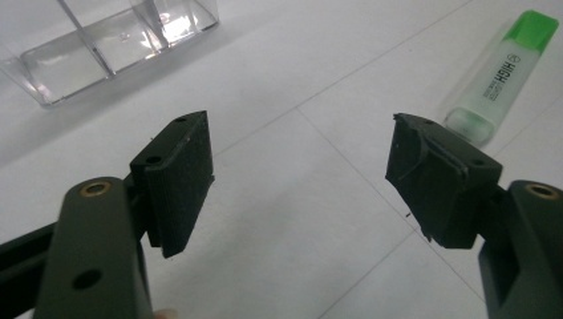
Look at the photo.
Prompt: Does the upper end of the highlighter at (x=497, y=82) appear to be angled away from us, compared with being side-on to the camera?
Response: yep

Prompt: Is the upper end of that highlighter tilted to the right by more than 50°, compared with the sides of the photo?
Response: nope

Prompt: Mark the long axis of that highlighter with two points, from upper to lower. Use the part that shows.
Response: (x=545, y=13) and (x=460, y=138)

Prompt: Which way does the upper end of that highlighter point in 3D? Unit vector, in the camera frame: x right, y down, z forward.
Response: x=0.65, y=-0.69, z=0.33

